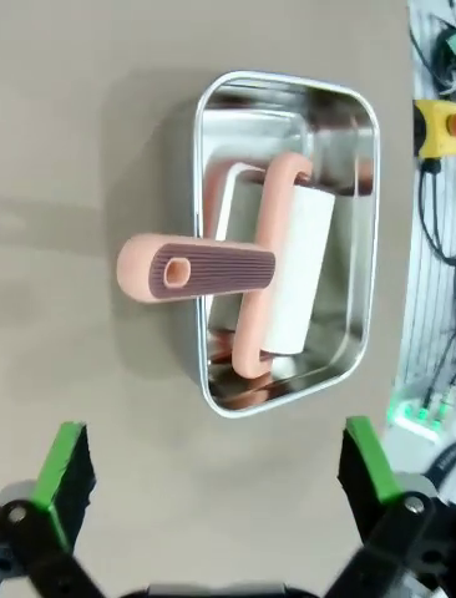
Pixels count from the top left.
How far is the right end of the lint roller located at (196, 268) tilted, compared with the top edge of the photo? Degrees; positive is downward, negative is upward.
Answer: 2
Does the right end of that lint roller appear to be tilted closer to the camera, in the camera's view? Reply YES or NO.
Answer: NO
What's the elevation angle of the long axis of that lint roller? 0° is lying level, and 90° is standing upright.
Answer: 27 degrees
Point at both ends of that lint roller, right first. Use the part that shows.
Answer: (274, 271) and (117, 266)
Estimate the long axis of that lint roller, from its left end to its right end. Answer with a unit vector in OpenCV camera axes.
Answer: (0.50, -0.04, 0.86)
